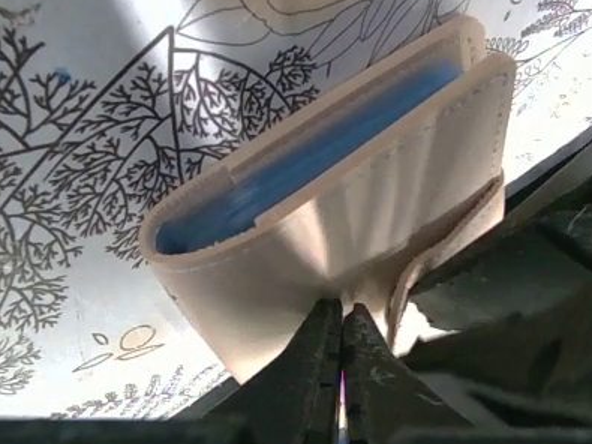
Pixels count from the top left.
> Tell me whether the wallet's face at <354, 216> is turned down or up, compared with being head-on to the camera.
Down.
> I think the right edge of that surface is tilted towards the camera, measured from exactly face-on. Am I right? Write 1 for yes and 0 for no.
0
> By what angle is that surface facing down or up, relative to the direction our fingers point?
0 degrees.
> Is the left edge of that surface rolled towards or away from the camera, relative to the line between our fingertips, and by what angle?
35 degrees towards.
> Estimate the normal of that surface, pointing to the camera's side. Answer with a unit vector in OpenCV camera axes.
x=0.53, y=0.62, z=-0.58
